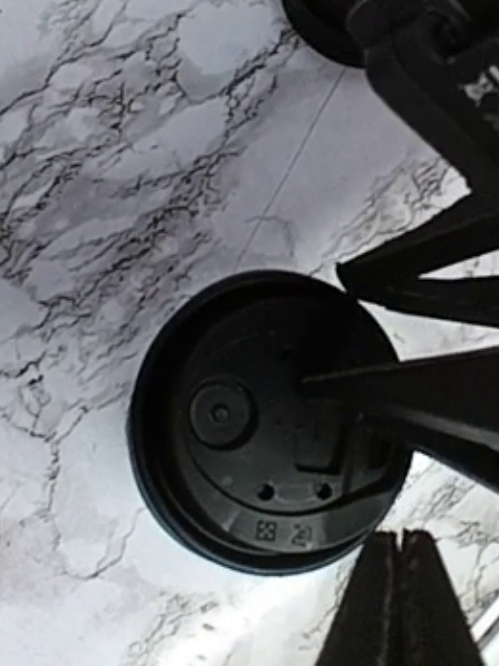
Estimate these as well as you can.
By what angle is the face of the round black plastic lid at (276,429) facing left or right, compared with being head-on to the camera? right by 19 degrees
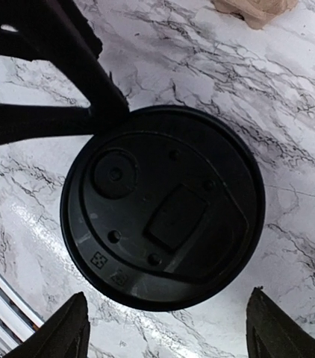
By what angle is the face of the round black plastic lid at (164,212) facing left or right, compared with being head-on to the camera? left by 5 degrees
